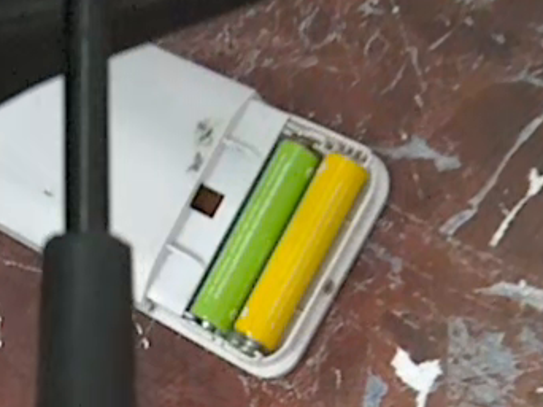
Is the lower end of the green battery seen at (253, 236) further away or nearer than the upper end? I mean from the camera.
nearer
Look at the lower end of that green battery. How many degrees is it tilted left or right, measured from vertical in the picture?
left by 28°
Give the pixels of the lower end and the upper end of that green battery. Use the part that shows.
(206, 325) and (302, 143)
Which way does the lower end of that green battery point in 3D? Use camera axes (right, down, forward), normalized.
(-0.47, 0.86, -0.21)
